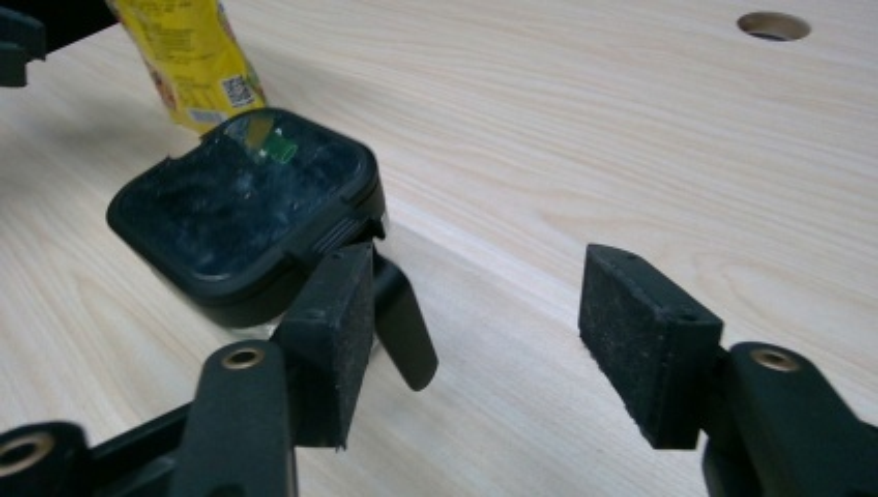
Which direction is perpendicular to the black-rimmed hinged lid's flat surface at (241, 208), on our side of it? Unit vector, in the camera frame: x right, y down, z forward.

[-0.09, -0.62, -0.78]

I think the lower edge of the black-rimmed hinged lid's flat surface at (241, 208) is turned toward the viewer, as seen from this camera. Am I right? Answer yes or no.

Yes.

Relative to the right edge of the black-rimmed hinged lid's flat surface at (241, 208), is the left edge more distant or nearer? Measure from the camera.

More distant.

